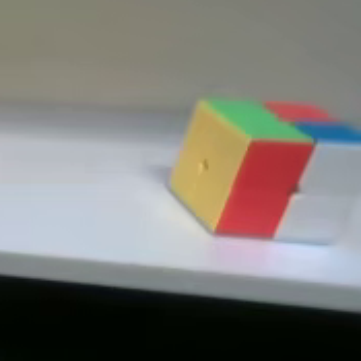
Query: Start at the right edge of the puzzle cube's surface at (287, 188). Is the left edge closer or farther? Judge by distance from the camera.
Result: Closer.
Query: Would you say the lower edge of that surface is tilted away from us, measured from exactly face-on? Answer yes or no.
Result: Yes.
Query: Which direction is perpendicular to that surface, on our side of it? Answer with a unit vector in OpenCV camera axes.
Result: (0.33, 0.45, -0.83)
